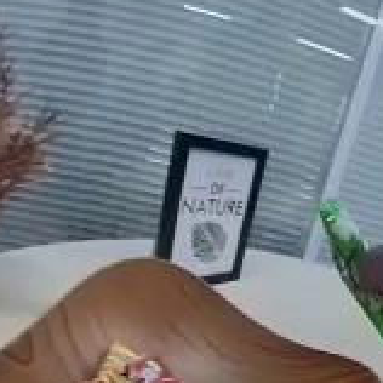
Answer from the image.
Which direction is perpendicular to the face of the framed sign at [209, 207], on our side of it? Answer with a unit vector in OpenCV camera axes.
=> [0.61, 0.25, -0.75]
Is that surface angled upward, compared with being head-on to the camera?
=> no
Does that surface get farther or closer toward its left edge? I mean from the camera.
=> closer
